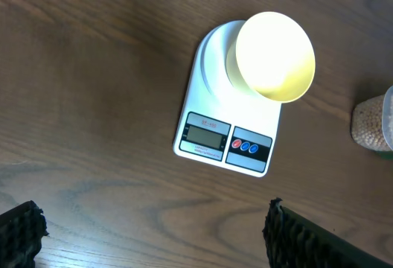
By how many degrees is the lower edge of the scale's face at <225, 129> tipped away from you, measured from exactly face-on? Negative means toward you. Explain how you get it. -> Normal (right, down, forward): [0.38, 0.03, -0.92]
Result: 1
